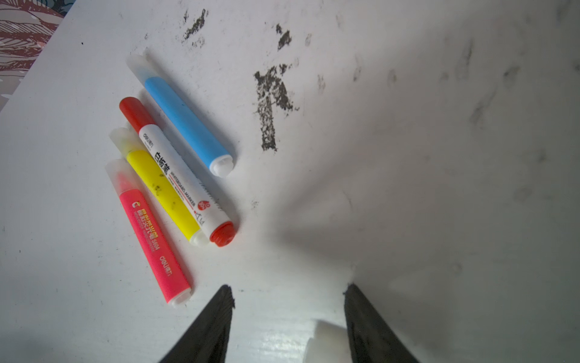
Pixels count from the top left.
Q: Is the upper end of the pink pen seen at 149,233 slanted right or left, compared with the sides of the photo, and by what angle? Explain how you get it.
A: Ends: upper 114,160; lower 182,303
Result: left by 26 degrees
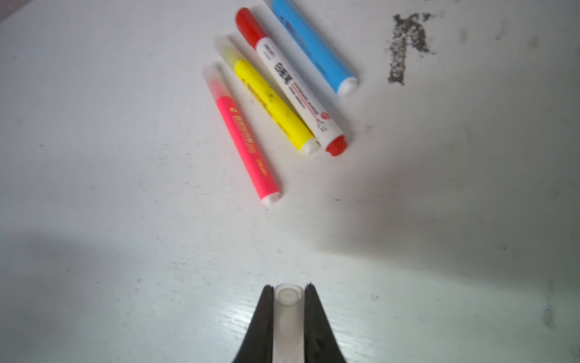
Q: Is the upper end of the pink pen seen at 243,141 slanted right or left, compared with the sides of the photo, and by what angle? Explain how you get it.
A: Ends: upper 207,66; lower 274,204
Result: left by 26 degrees
